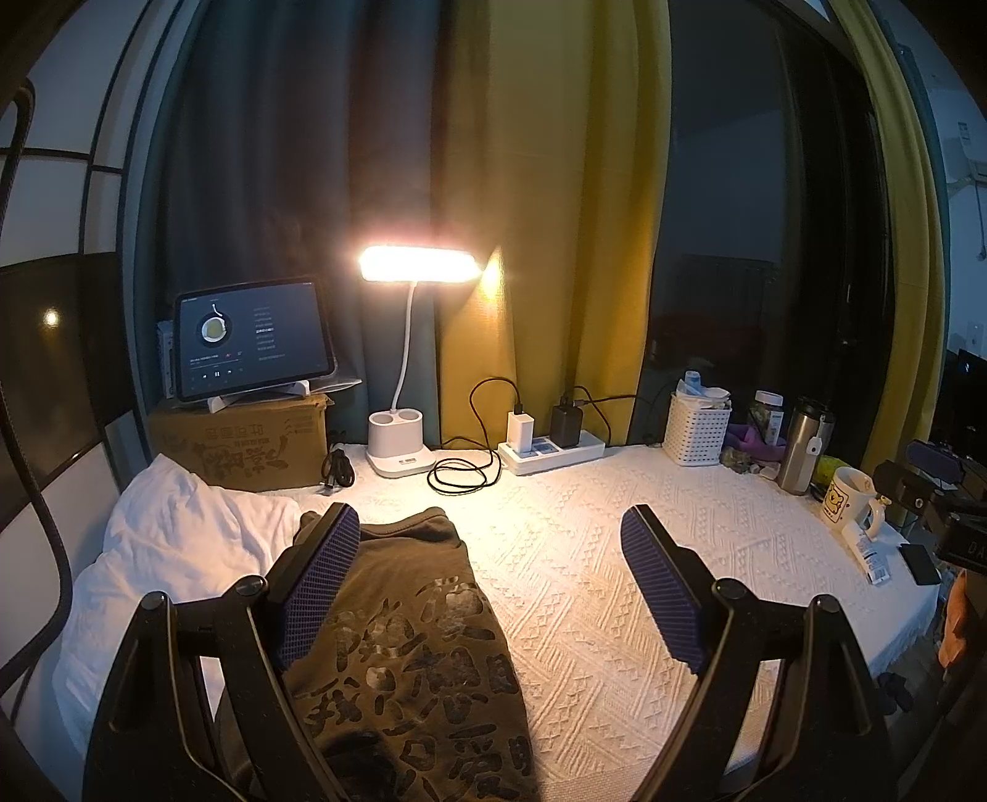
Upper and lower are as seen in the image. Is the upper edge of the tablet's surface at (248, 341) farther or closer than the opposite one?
Farther

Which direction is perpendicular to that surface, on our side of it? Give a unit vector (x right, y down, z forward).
x=0.51, y=-0.30, z=-0.81

